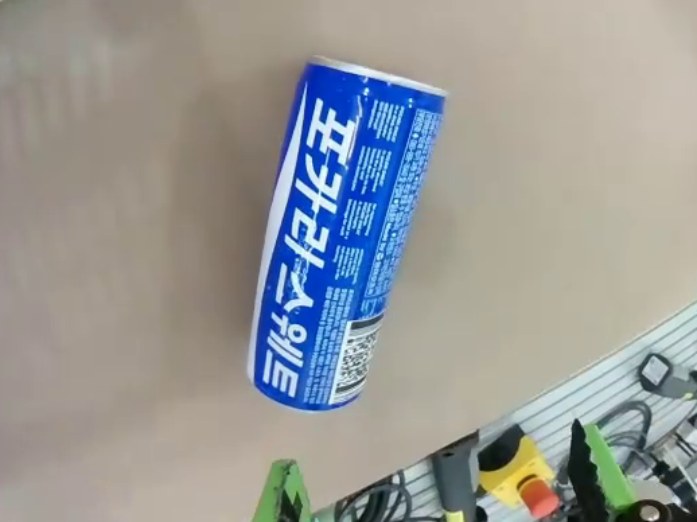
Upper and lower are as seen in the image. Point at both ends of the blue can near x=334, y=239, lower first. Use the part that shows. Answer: x=303, y=410 and x=373, y=69
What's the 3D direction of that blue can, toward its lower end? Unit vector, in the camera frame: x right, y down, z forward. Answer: [-0.19, 0.91, 0.37]
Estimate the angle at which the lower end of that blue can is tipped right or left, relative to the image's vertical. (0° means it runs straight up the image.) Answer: 12° left.
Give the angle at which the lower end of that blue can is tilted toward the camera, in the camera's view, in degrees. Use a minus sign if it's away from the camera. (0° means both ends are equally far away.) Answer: -23
